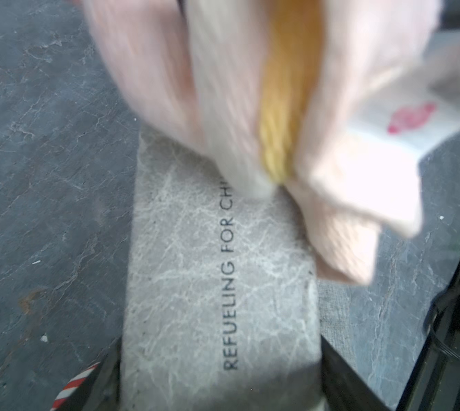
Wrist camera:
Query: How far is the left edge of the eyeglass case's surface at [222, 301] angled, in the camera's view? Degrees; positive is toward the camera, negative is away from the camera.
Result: 2
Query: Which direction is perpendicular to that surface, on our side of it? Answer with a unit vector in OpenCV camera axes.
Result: (0.06, -0.19, -0.98)
